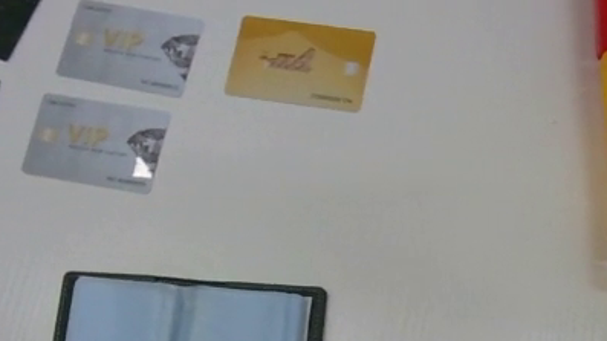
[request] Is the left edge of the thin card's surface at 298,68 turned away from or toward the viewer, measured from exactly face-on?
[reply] Away from the viewer.
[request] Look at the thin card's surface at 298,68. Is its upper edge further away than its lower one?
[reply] Yes.
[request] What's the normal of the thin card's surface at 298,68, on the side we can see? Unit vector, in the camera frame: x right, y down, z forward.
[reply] (-0.20, -0.44, -0.88)
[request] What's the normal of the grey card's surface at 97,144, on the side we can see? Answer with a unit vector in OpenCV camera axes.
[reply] (-0.20, -0.44, -0.88)
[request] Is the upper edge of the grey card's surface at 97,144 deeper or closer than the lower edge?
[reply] Deeper.
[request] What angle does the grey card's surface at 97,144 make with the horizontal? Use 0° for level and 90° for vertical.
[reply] 0°.
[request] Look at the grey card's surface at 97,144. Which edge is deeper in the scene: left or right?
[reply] The left edge.
